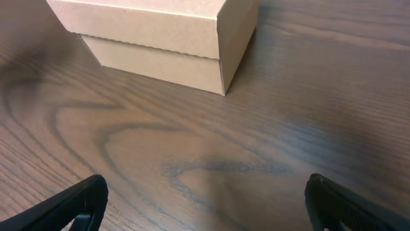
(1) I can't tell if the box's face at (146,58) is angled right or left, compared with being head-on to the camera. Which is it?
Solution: left
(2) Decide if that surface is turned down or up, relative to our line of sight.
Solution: down
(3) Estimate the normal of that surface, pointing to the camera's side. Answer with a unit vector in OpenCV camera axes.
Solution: [-0.37, 0.85, -0.38]
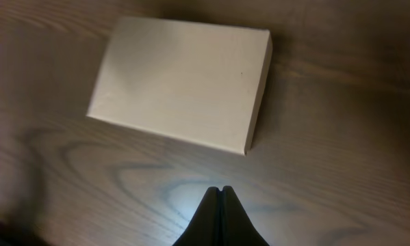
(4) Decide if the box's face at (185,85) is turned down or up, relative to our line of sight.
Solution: up
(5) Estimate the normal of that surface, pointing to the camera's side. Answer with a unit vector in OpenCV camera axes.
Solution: [-0.26, -0.13, -0.96]
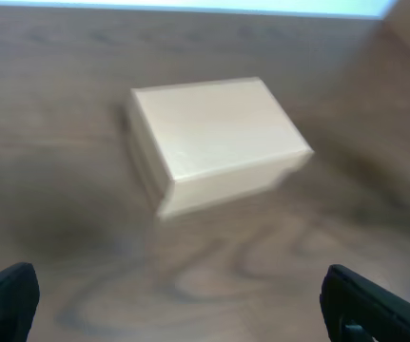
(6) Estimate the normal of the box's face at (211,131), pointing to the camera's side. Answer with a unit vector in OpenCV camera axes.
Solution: [0.30, -0.54, -0.79]
